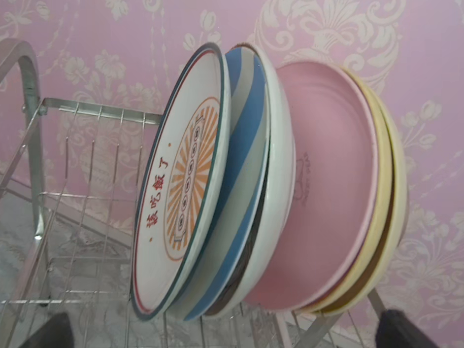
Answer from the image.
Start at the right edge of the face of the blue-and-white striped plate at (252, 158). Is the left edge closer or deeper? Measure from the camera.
deeper
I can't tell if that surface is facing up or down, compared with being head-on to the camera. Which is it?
up
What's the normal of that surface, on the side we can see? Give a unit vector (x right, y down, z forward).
x=-0.85, y=-0.26, z=-0.46
